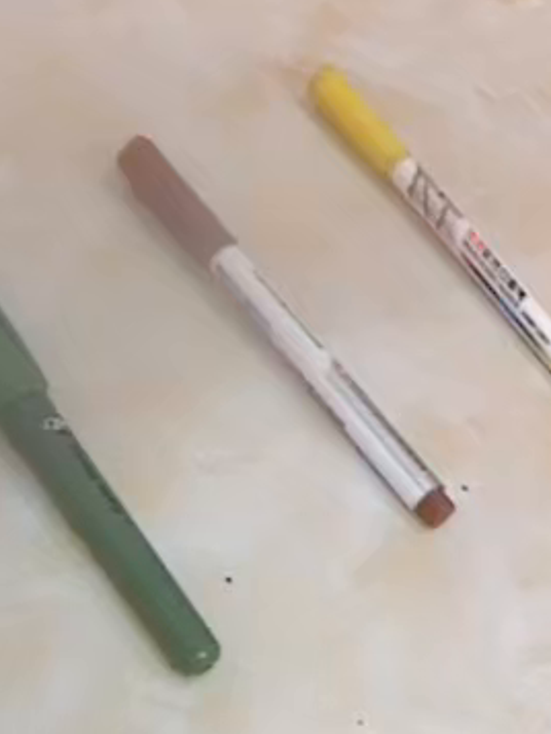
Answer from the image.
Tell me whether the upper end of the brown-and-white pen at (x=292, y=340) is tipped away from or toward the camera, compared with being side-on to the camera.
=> Away
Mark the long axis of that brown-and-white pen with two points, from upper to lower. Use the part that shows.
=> (x=125, y=145) and (x=447, y=520)
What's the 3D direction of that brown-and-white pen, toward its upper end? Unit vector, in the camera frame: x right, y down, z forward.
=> x=-0.60, y=-0.73, z=0.33
